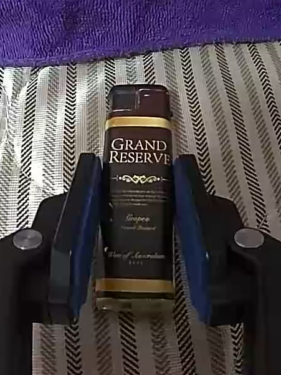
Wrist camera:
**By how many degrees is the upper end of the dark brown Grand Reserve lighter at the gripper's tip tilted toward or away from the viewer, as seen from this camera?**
away by 18 degrees

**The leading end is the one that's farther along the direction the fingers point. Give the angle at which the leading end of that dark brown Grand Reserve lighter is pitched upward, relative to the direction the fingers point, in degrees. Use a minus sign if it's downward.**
39

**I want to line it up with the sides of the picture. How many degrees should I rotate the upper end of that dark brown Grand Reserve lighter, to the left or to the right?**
0 degrees

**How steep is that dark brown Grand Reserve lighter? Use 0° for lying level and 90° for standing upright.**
4 degrees

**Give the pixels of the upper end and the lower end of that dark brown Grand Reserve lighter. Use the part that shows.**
<138, 85> and <137, 311>

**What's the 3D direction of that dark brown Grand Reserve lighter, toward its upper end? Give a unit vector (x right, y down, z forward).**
[0.00, -0.95, 0.30]

